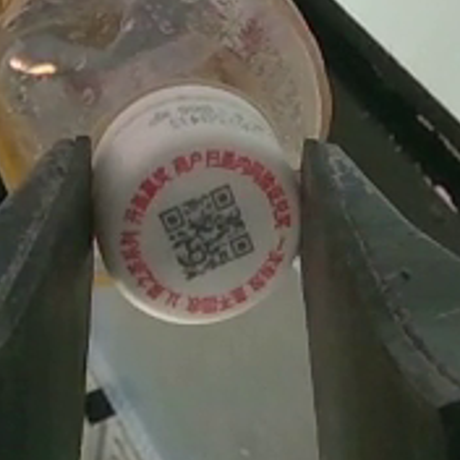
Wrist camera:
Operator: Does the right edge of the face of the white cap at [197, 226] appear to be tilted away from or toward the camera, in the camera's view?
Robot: Away
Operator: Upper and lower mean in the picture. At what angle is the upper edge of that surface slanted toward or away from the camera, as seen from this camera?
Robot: 27 deg toward
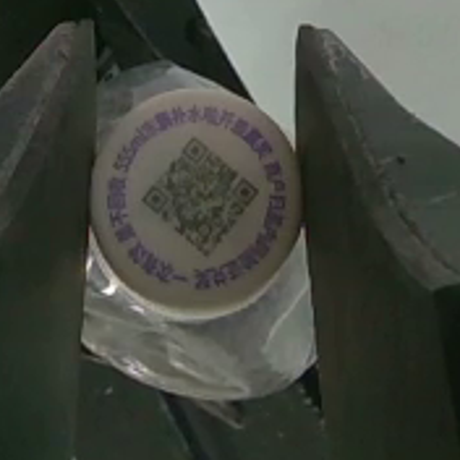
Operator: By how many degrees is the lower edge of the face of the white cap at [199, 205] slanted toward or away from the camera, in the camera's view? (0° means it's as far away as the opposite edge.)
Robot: 4 deg toward
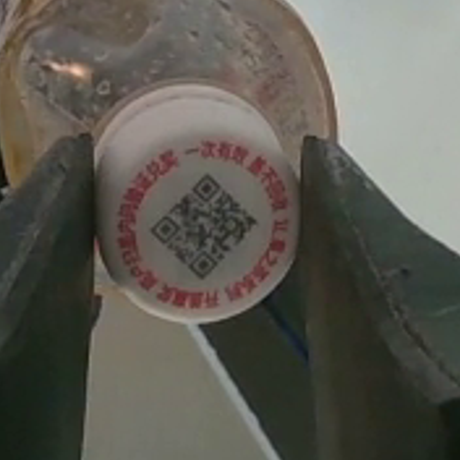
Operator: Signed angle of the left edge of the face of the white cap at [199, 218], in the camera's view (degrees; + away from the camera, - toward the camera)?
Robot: -6
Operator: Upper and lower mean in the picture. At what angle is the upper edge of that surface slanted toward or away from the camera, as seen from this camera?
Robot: 19 deg toward
